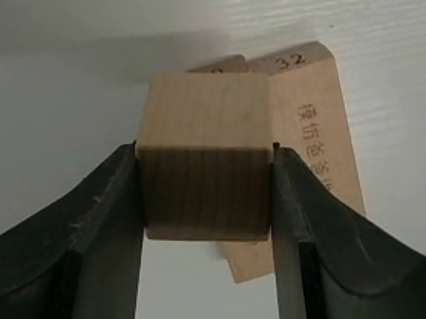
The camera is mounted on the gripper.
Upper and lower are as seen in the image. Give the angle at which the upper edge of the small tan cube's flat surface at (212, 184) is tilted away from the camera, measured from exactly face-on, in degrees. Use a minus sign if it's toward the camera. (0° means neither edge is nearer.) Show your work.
Normal (right, down, forward): x=-0.06, y=0.49, z=-0.87
Result: -32
